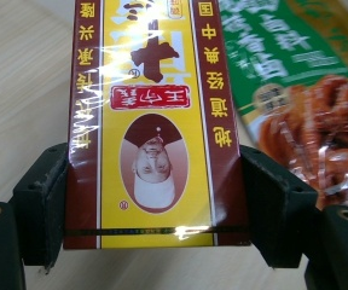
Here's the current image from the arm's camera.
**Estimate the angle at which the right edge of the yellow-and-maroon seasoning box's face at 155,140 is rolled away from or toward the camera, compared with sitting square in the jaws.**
0 degrees

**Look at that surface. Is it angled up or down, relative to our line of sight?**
up

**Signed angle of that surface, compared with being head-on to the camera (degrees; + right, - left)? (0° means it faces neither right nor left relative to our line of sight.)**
6

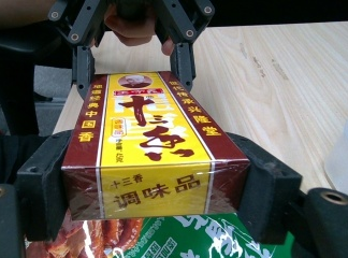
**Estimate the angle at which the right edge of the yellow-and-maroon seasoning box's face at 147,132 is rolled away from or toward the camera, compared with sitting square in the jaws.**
2 degrees toward

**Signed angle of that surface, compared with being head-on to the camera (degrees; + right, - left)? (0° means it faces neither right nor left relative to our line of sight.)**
4

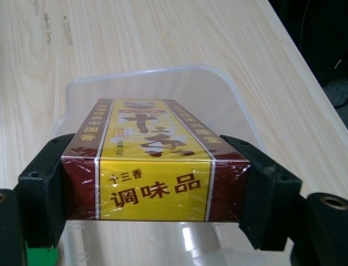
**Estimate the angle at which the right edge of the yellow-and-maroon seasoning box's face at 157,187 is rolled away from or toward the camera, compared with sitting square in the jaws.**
0 degrees

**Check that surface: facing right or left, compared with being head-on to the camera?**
right

